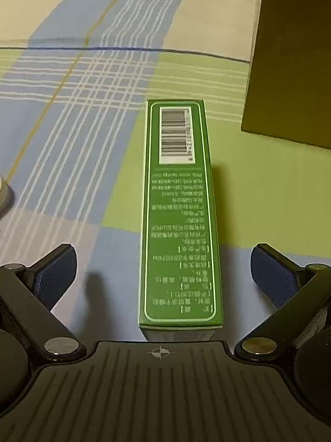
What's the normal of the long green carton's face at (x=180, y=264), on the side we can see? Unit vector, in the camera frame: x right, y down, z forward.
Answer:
[-0.03, -0.49, -0.87]
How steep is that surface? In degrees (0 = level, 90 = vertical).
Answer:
4°
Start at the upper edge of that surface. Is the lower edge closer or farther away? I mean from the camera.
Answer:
closer
